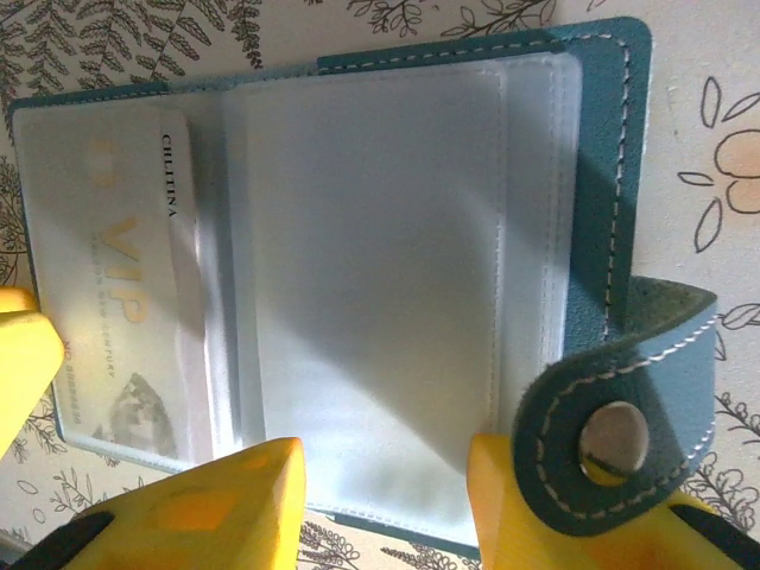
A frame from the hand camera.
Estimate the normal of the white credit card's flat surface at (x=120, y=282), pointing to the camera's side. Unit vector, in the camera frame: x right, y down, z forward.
(-0.40, 0.18, -0.90)
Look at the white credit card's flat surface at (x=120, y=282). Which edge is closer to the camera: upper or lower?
upper
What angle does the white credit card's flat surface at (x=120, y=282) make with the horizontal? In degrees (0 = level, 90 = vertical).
2 degrees
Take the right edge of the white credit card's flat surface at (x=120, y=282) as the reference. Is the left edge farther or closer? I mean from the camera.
farther
